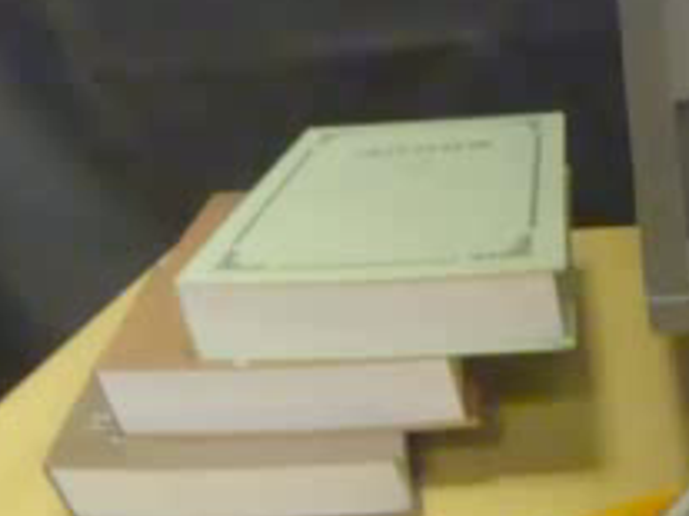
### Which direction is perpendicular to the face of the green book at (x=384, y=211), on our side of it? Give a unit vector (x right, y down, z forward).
(-0.16, -0.91, -0.38)

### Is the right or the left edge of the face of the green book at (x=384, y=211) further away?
left

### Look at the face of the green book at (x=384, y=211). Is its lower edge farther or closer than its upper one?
closer

